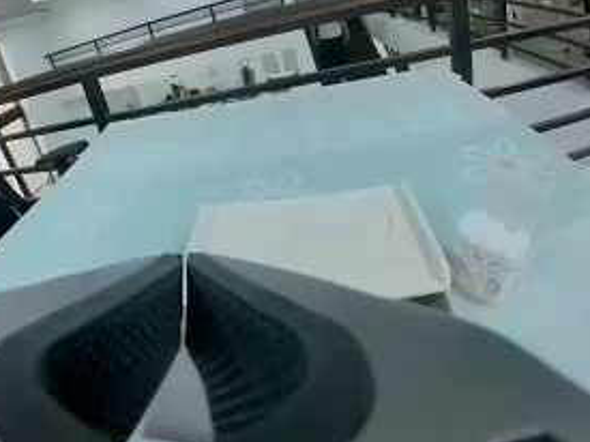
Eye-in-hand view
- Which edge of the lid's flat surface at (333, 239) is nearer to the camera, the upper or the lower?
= lower
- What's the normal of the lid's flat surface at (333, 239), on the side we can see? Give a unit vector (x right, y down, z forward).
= (-0.11, -0.70, -0.70)
